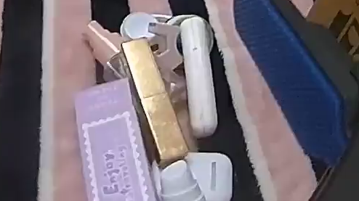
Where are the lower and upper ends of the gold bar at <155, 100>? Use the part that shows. <178, 161> and <132, 38>
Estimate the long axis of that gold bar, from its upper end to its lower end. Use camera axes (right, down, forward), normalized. (0.36, 0.89, -0.28)
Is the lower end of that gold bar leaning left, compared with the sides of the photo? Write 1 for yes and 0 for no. 0
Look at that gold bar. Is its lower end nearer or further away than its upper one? Nearer.
